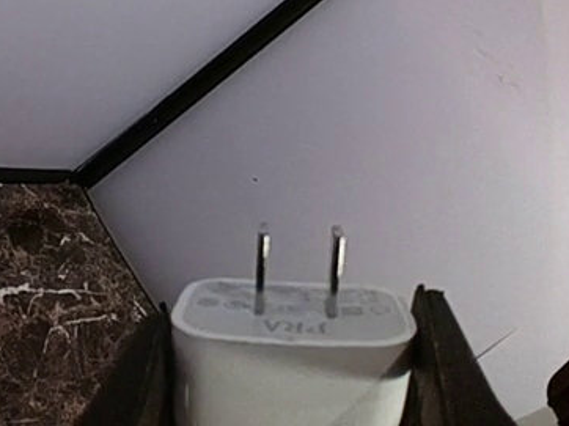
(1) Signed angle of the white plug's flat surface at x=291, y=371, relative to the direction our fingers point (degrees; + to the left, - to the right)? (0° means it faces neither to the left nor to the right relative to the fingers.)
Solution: 0
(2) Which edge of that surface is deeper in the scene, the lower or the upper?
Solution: lower
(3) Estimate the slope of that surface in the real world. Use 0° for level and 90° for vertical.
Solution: 84°
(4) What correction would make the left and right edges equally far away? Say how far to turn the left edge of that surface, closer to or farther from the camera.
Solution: turn it farther from the camera by 4°
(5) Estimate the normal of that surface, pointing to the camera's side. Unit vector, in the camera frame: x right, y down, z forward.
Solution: x=0.05, y=0.26, z=-0.96
